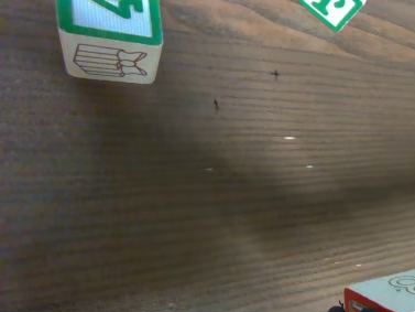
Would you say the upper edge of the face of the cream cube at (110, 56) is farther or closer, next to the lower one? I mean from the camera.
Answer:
Closer.
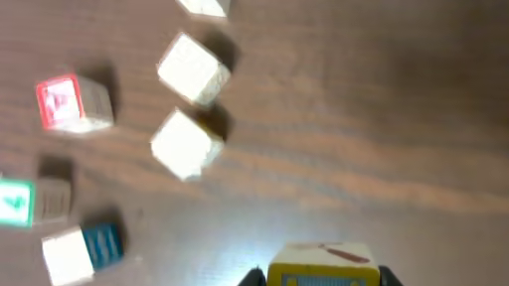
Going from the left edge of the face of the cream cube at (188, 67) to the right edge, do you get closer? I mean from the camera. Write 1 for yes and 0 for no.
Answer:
1
